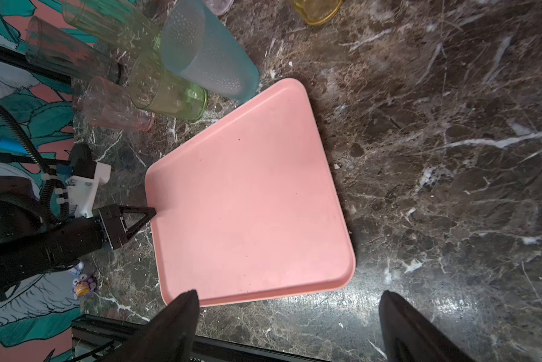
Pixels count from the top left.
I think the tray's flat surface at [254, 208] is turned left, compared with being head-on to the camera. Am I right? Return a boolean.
True

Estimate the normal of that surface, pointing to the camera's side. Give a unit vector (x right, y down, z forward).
x=-0.52, y=-0.05, z=-0.85

